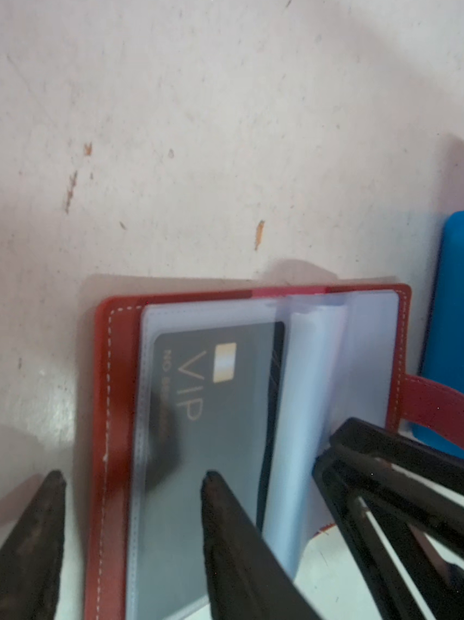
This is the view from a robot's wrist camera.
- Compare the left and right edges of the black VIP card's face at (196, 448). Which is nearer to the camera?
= Left.
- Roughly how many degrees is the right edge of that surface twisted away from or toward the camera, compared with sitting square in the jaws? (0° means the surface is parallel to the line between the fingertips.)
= Away by 27°.
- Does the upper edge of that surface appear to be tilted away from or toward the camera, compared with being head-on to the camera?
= Toward.
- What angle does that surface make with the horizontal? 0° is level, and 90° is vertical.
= 0°.
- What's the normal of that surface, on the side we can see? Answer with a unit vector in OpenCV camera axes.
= (0.68, 0.17, -0.71)
